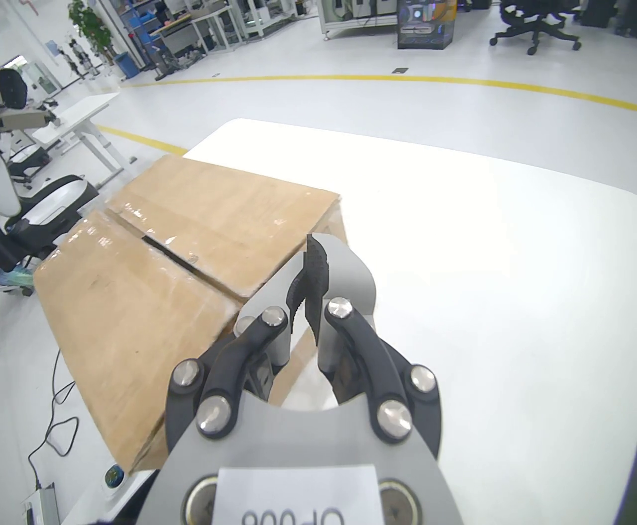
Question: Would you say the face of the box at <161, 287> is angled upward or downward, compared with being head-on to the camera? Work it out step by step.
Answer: Normal (right, down, forward): (-0.21, -0.52, -0.83)
Result: upward

